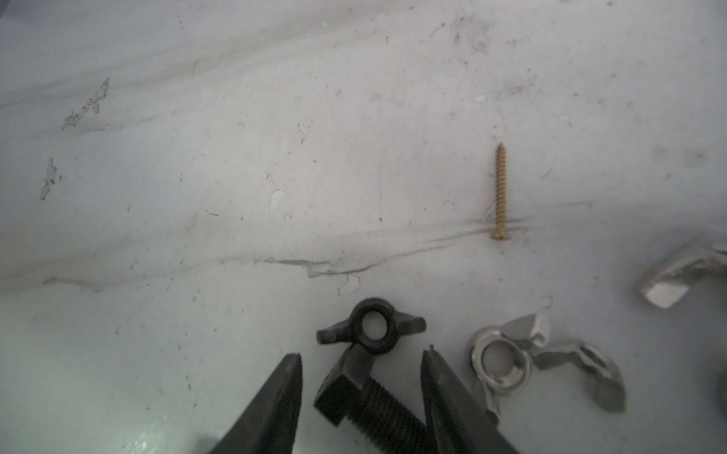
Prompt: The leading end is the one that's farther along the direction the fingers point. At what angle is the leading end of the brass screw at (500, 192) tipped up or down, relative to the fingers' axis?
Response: up by 50°

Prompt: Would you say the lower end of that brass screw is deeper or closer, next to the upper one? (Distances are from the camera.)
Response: closer

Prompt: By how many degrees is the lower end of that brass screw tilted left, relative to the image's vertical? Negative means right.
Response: 0

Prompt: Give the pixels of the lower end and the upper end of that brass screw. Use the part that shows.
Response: (500, 240) and (500, 142)

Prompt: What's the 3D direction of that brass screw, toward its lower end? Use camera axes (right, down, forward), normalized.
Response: x=-0.13, y=0.97, z=-0.21

